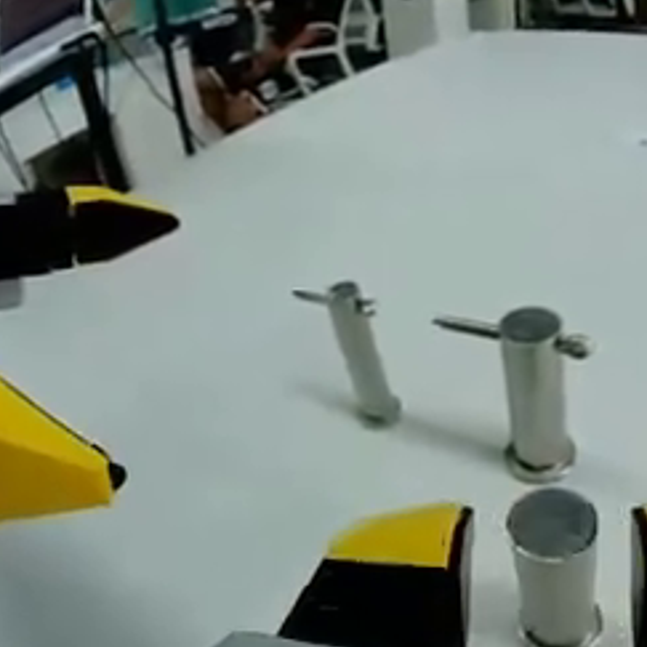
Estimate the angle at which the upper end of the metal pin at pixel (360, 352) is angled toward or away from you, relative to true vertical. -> 0°
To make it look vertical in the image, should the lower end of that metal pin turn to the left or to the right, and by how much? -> turn it to the left by 16°
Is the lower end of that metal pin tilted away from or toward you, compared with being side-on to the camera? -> away from me
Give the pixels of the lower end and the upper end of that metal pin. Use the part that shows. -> (383, 425) and (339, 278)
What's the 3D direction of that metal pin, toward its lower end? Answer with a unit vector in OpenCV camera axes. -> x=0.25, y=0.79, z=0.55
